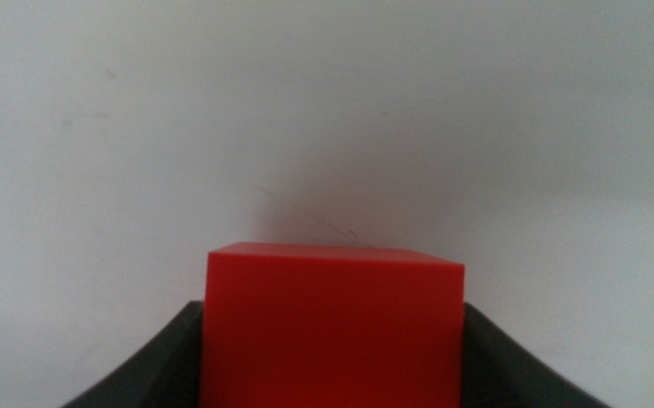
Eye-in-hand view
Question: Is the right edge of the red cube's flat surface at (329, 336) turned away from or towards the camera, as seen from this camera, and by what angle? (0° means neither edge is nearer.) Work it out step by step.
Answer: Normal (right, down, forward): [0.06, -0.10, -0.99]
Result: 4° away

